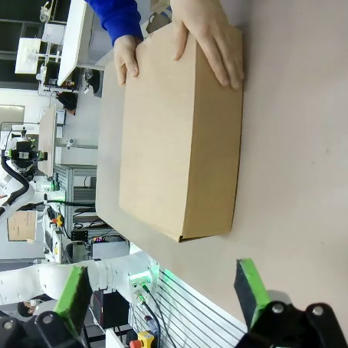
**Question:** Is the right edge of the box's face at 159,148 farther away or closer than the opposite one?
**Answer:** Closer.

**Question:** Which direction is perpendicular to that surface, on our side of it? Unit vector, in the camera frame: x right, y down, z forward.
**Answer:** (-0.83, -0.03, -0.56)

